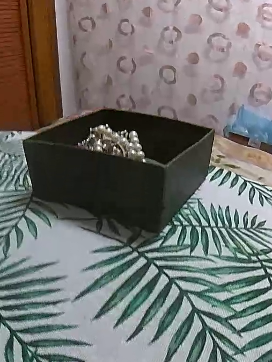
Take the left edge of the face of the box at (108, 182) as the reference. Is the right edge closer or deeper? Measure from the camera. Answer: Closer.
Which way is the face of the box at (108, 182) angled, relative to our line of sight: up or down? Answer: Down.
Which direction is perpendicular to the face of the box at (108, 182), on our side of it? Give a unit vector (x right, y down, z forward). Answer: (-0.46, 0.40, -0.79)
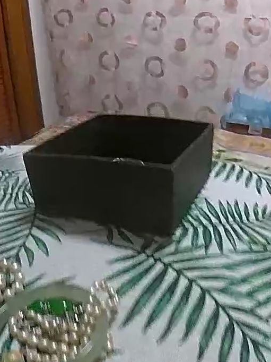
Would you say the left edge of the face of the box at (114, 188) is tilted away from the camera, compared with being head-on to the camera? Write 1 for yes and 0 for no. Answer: 1
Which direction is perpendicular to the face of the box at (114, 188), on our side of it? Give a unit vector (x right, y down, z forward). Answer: (-0.40, 0.43, -0.81)
